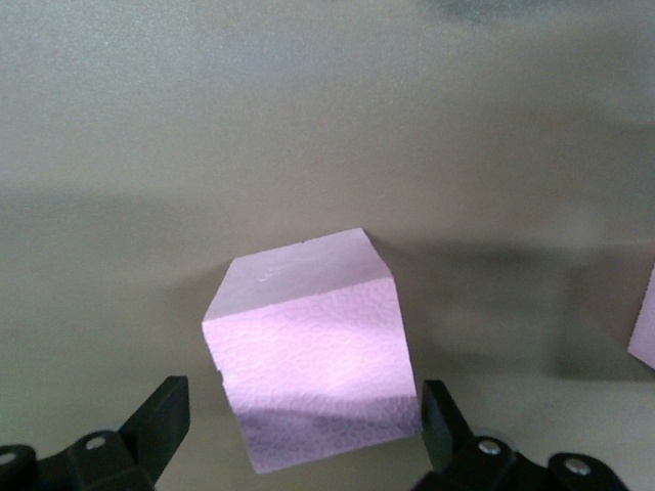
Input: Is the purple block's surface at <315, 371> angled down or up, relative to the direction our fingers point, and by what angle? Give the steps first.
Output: Normal (right, down, forward): (0.10, 0.23, -0.97)
Fingers: (0.01, -0.08, 1.00)
Result: Down by 9°.
